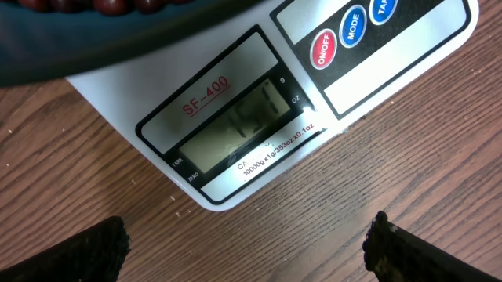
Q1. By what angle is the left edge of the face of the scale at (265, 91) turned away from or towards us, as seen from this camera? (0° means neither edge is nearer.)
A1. 9° towards

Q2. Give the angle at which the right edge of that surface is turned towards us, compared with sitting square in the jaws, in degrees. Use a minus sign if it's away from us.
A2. -6

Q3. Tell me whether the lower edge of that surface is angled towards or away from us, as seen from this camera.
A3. away

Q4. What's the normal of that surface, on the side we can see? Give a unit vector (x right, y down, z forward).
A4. x=0.10, y=0.39, z=-0.92

